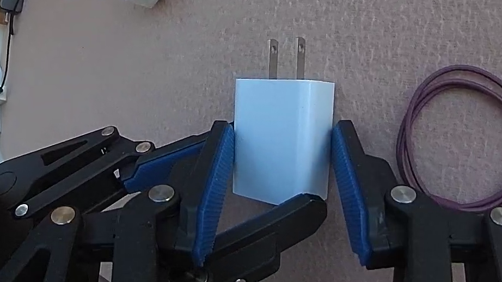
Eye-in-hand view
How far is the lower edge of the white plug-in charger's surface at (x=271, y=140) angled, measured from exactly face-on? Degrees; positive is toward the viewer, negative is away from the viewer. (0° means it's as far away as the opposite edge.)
-7
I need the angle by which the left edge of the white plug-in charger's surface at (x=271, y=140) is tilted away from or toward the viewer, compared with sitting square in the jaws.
Away by 28 deg
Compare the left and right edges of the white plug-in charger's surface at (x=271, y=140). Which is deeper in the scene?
Left
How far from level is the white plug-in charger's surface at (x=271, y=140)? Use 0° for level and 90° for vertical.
3 deg
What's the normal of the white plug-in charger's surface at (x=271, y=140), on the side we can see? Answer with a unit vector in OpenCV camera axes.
x=-0.55, y=0.11, z=-0.83
